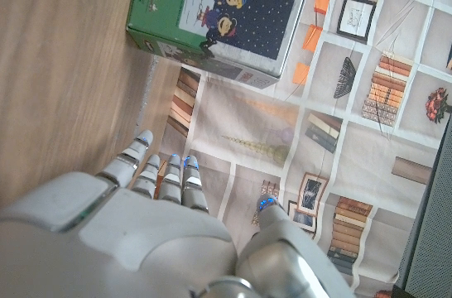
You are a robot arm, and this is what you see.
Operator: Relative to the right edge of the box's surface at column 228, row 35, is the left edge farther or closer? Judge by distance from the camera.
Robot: closer
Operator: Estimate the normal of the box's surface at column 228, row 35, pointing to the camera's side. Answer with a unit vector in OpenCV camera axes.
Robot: [0.16, 0.09, -0.98]
